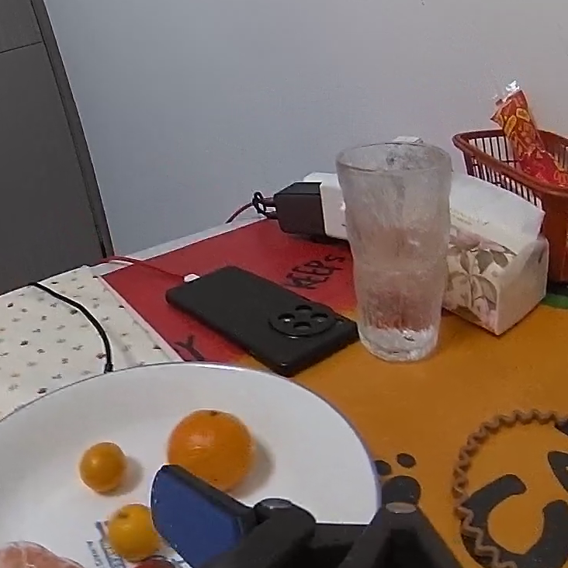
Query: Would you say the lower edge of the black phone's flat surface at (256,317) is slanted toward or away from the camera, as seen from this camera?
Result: toward the camera
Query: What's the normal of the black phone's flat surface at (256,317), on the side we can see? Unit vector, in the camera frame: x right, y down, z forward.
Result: (-0.10, -0.90, -0.43)
